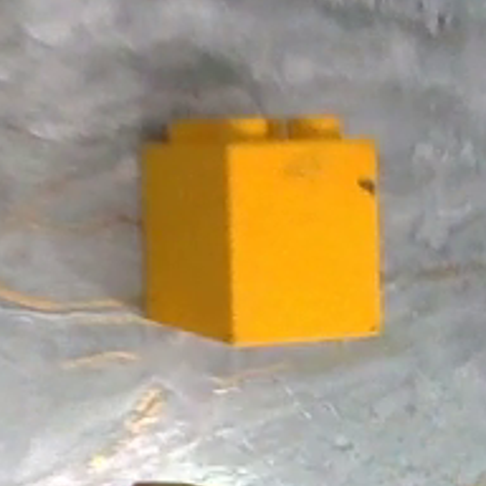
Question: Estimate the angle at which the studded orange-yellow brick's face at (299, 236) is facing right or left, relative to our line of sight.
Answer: 36° right

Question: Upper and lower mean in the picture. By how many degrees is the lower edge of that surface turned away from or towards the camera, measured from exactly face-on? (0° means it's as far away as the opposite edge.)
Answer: 4° away

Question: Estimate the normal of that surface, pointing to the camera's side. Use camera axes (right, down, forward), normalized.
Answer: x=0.55, y=0.06, z=-0.84

